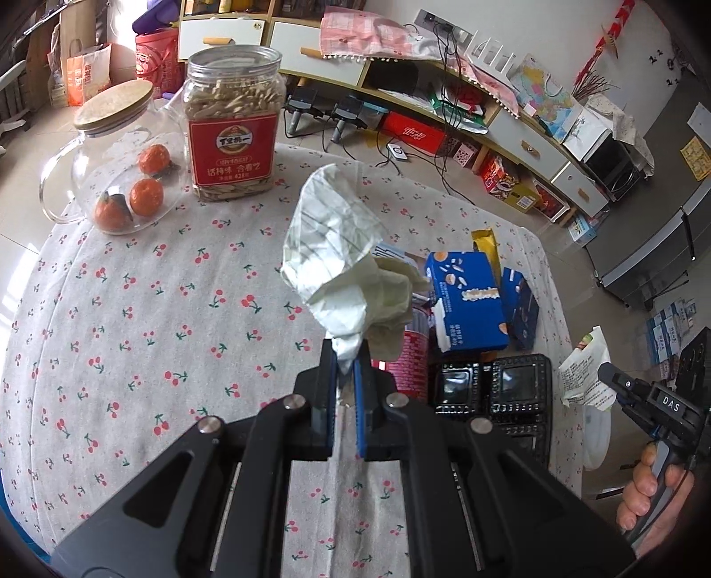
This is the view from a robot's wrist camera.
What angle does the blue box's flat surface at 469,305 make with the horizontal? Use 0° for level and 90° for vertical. 16 deg
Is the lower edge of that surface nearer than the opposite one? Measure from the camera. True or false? True
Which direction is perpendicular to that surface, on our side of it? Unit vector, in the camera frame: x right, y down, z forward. (0.04, -0.46, -0.89)
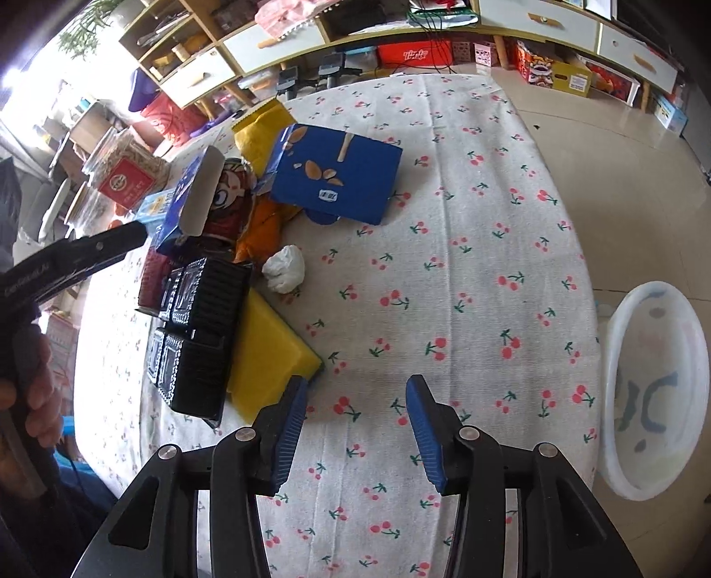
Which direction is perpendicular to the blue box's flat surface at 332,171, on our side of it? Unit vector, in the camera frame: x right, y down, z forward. (0.04, -0.01, -1.00)
